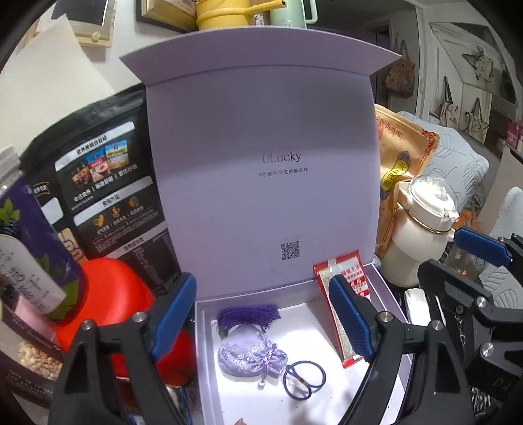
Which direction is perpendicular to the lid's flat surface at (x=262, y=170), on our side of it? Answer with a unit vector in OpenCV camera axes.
(0.16, 0.28, -0.95)
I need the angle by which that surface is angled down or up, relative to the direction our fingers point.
3° down
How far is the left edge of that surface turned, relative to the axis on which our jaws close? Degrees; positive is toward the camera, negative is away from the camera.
8
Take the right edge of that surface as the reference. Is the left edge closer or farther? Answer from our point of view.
closer
